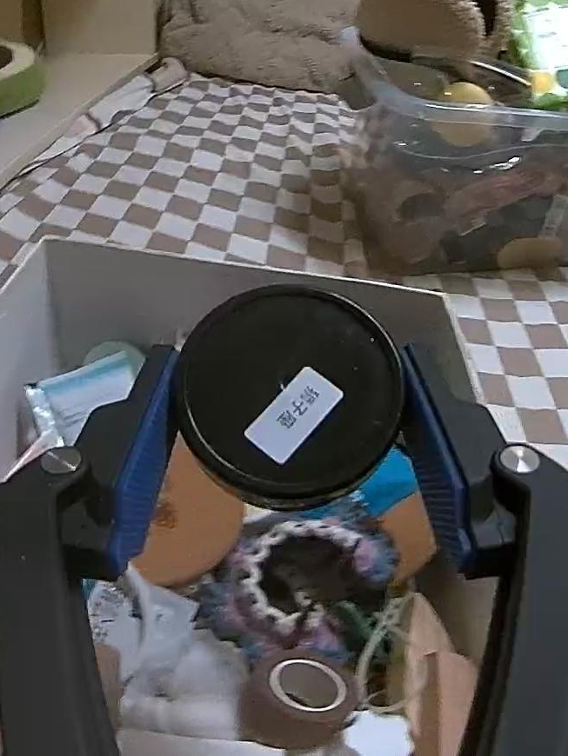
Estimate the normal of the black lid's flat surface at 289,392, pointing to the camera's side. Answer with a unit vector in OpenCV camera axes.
[0.00, -0.36, -0.93]

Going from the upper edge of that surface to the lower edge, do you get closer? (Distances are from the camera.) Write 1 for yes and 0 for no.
1

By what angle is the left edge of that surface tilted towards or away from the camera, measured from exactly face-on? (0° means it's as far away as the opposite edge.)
0 deg

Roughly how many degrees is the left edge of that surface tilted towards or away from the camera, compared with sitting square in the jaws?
Away by 1 deg

